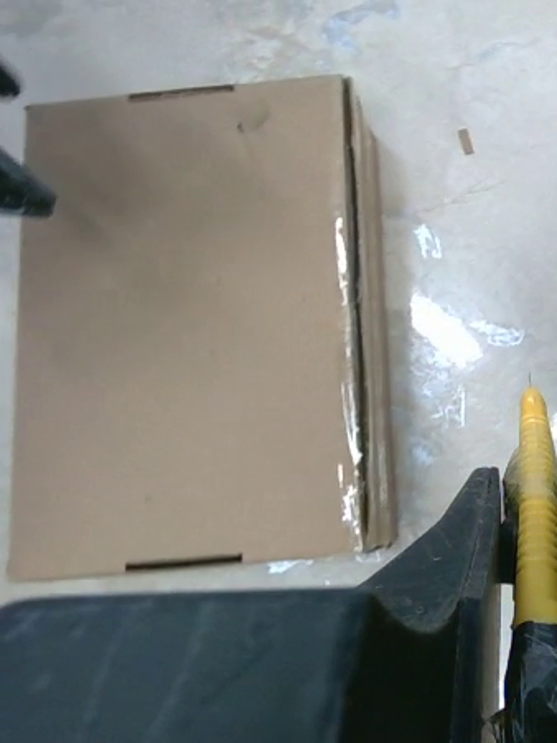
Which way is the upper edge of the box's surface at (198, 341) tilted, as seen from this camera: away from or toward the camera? away from the camera
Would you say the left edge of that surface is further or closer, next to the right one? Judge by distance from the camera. further
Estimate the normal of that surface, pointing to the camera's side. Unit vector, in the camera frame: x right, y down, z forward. [-0.40, -0.20, -0.89]
